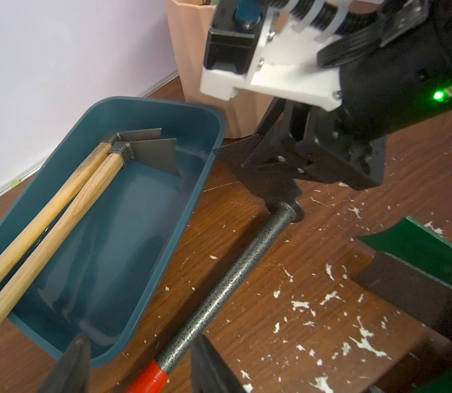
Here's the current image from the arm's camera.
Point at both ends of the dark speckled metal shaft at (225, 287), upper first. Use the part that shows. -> (291, 206) and (160, 368)
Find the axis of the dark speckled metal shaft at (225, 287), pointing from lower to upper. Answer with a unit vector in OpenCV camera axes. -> [0.58, -0.65, 0.49]
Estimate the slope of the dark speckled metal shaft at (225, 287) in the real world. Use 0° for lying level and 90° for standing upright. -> 1 degree.
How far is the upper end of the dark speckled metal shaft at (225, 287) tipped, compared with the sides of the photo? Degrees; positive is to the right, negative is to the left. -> 39
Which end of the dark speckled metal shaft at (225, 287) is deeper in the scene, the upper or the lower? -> Upper.
